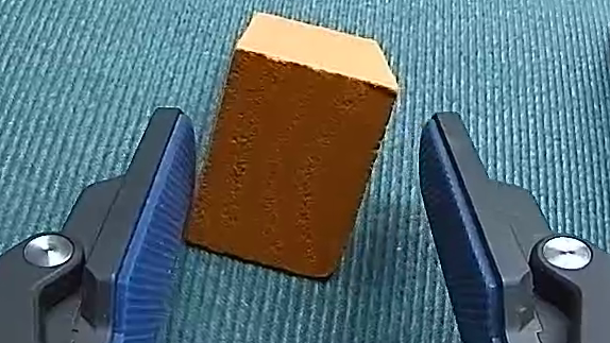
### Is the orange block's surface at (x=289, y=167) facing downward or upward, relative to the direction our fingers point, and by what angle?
up by 5°

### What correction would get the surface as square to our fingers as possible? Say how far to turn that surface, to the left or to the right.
turn it right by 3°

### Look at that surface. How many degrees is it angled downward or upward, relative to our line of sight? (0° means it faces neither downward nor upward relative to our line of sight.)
down by 29°

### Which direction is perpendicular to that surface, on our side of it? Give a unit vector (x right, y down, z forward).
x=-0.03, y=0.49, z=-0.87

